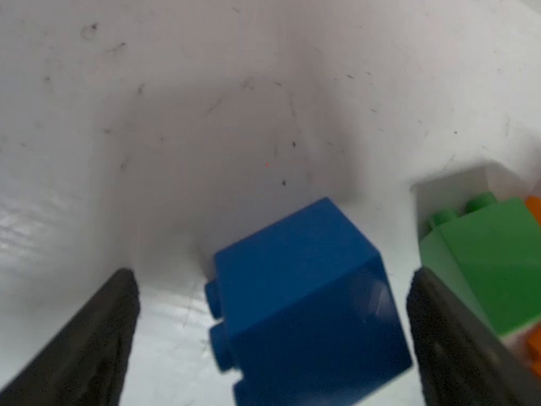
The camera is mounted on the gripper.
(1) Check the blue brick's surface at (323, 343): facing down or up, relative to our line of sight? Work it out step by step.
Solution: Normal (right, down, forward): x=0.21, y=0.37, z=-0.91
Result: down
